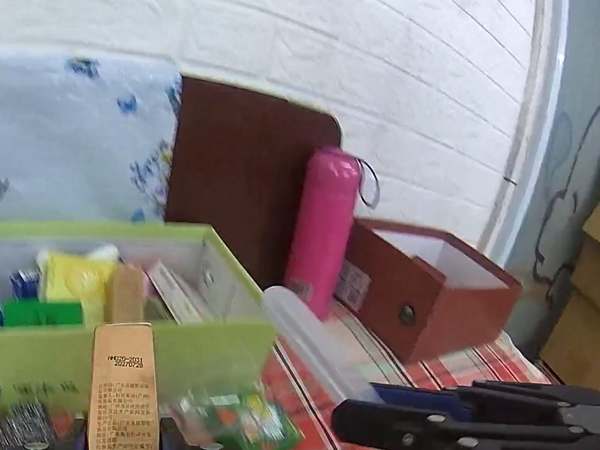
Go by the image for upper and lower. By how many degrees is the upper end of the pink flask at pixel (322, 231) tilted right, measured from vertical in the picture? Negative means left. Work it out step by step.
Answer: Ends: upper (338, 148); lower (302, 314)
Result: 12
